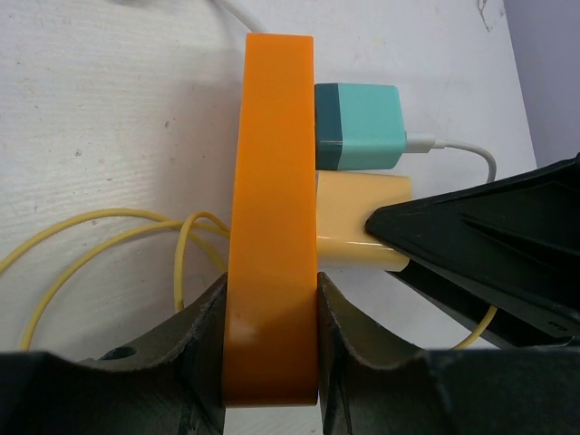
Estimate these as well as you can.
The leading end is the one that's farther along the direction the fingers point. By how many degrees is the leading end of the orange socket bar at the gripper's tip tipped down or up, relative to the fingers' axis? Up by 23°.
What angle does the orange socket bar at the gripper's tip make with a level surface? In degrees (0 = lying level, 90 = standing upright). 9°.
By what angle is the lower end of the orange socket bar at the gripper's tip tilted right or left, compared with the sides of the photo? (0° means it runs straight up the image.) Left by 1°.
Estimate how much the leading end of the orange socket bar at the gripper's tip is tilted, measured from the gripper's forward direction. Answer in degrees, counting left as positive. 0
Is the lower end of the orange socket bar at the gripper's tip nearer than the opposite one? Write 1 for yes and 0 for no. 1
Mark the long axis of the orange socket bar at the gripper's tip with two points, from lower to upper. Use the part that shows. [270, 406] and [277, 34]
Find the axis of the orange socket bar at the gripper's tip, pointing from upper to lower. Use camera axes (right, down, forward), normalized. [0.00, 0.94, -0.34]
